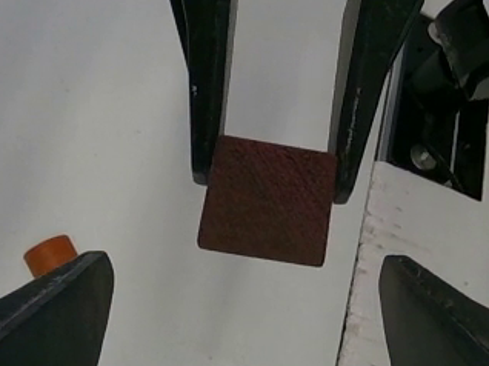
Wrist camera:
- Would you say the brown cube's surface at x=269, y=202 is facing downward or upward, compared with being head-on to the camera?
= Up
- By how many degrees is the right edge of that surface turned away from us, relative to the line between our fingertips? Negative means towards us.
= 5
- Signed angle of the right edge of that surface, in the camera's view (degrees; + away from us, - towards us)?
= 6
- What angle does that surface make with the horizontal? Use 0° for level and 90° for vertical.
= 16 deg
